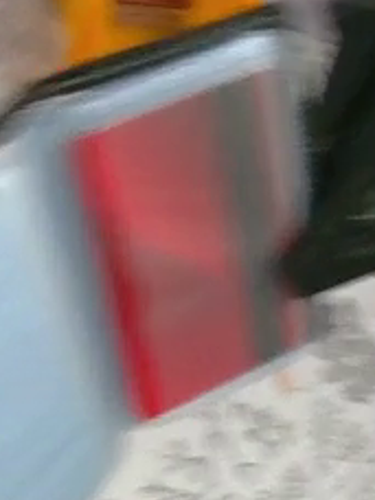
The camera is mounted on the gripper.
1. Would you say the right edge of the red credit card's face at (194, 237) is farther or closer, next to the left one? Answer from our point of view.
farther
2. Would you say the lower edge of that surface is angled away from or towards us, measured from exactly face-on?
away
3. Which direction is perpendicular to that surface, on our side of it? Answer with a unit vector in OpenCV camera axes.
(0.42, 0.38, -0.82)
